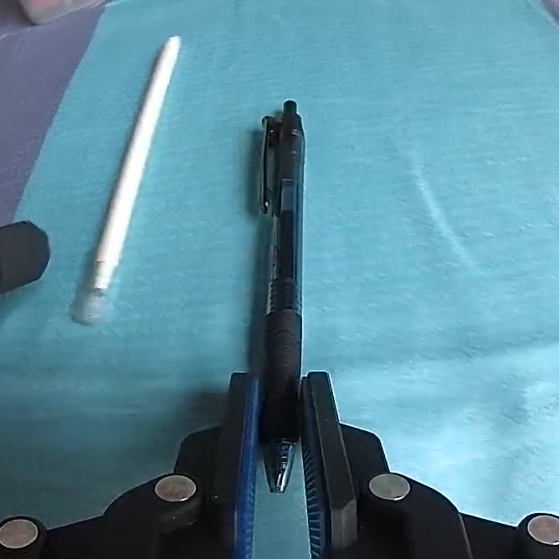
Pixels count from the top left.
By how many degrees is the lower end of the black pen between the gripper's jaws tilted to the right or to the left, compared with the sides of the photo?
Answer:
0°
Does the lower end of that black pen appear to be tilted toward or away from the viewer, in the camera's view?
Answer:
Toward
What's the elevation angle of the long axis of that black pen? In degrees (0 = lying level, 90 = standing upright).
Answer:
3°
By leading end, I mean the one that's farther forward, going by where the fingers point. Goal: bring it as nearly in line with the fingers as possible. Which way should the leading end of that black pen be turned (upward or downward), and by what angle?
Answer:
Turn it down by 38°
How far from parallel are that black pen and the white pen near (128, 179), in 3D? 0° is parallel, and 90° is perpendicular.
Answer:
2°
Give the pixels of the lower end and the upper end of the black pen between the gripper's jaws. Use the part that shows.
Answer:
(281, 491) and (284, 100)
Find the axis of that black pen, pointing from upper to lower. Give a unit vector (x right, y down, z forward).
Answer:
x=-0.01, y=0.83, z=-0.56
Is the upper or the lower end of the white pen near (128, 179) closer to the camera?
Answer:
Lower
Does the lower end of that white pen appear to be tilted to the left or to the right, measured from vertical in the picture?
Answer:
Left
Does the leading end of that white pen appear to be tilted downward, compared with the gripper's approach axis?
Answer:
No
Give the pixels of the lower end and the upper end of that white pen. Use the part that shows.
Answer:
(90, 325) and (175, 36)
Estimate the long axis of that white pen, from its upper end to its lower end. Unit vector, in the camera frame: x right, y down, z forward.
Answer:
x=-0.03, y=0.84, z=-0.54
